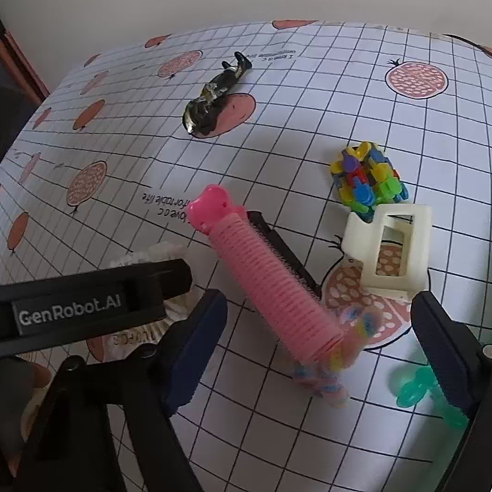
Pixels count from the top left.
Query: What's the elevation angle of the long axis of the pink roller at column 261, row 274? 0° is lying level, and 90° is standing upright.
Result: 6°.
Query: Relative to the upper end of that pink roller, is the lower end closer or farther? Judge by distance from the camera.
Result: Closer.
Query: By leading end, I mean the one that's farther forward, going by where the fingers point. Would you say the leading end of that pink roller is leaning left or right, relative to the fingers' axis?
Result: Left.
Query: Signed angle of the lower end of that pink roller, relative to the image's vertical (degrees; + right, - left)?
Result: 38
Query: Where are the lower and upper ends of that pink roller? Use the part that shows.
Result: column 327, row 354 and column 201, row 190
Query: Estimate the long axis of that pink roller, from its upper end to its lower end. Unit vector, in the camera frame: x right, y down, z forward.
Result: x=0.49, y=0.64, z=-0.60
